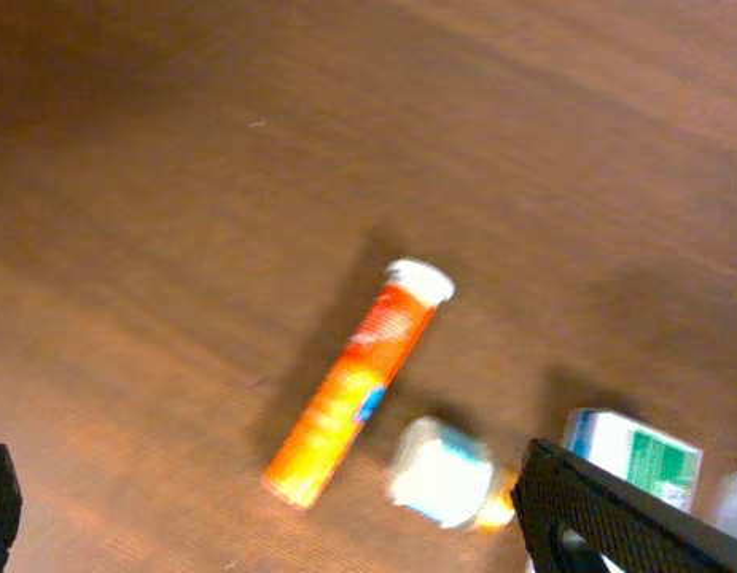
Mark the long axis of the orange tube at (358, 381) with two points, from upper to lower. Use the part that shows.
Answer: (429, 265) and (285, 501)
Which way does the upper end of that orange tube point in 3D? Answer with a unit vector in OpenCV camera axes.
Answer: [0.51, -0.80, 0.31]
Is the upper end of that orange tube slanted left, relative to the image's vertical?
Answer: no
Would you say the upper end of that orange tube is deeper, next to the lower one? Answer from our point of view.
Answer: yes
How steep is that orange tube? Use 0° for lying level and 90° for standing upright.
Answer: 1 deg
